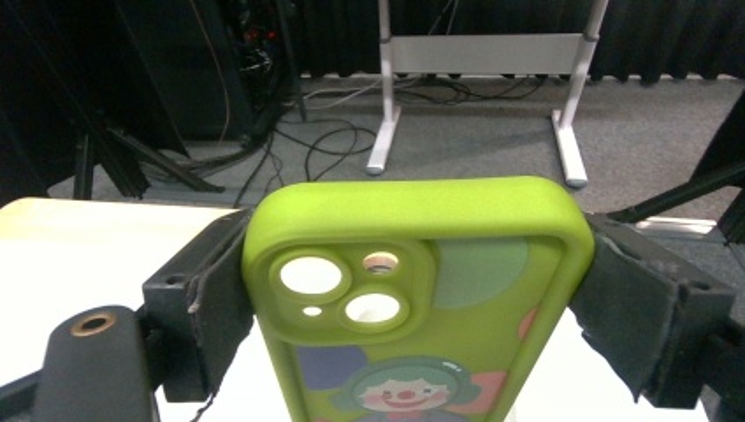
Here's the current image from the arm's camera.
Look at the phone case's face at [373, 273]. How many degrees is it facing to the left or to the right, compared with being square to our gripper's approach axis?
3° right

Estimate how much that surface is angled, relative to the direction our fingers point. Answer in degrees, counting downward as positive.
18

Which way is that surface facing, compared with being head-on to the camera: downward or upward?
down

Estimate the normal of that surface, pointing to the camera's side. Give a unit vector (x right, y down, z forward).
(0.05, 0.59, -0.81)

